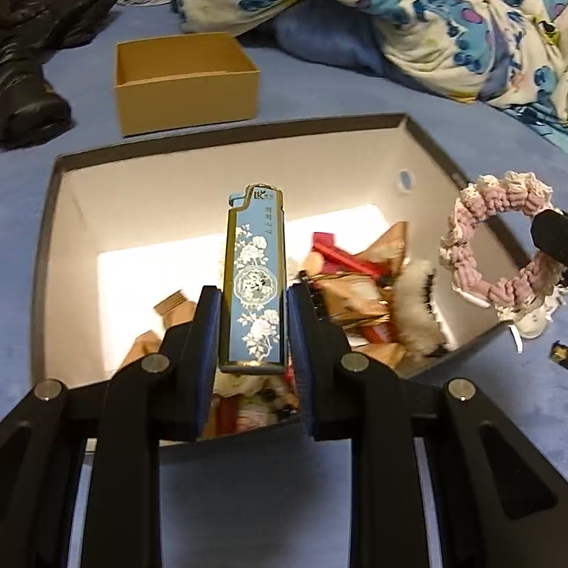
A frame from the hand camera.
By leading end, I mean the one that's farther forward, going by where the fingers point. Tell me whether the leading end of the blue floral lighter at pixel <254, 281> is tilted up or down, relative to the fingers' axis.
up
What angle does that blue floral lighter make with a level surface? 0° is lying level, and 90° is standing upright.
7 deg
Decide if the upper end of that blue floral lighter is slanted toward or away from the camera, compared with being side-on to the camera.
away
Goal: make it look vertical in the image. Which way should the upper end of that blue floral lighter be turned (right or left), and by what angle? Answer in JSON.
{"turn": "left", "degrees": 4}
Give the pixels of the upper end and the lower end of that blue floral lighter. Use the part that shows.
<261, 183> and <248, 378>
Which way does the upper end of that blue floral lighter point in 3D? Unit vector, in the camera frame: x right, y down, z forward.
(0.02, -0.91, 0.42)
